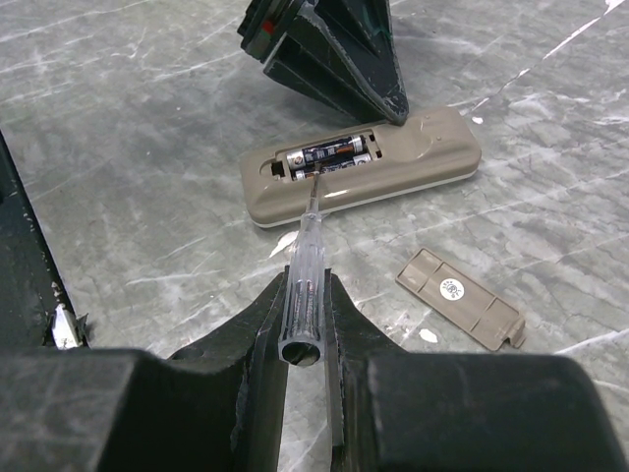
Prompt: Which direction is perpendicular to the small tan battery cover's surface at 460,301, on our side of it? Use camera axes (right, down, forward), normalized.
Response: [-0.15, -0.53, -0.83]

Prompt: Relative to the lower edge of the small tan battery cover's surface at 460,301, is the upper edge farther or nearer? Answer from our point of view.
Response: Farther

